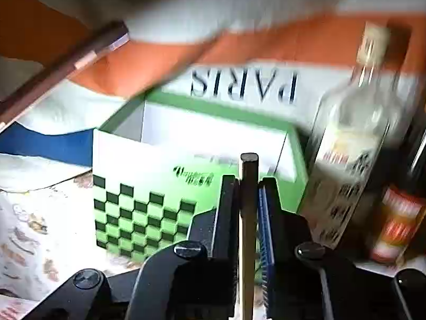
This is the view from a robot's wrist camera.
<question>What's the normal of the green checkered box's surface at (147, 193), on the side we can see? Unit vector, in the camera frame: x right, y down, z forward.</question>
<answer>[-0.13, 0.47, -0.87]</answer>
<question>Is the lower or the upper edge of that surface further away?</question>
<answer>the lower edge</answer>
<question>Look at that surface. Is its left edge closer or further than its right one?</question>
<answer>further</answer>
